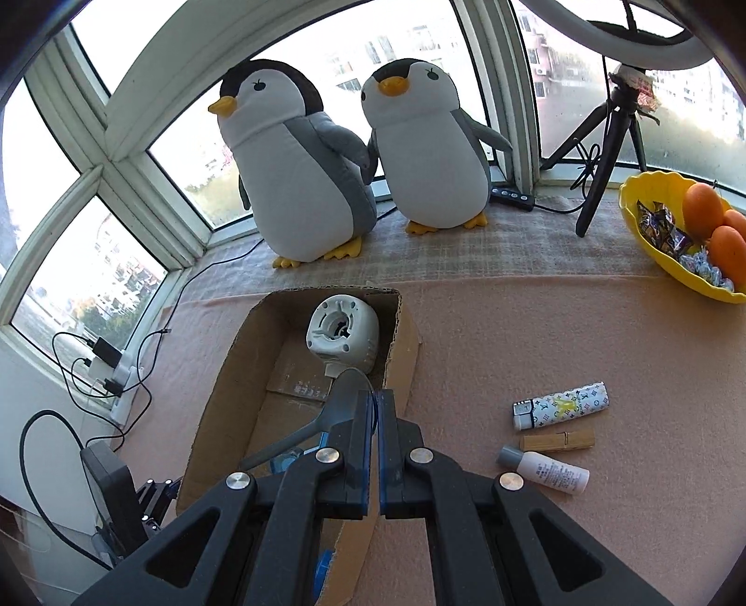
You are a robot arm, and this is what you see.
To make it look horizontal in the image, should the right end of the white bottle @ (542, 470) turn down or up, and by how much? Turn it 20 degrees up
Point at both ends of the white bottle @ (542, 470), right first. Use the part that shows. (586, 485) and (499, 453)
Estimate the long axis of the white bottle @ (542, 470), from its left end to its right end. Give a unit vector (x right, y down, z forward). [0.74, 0.19, -0.65]
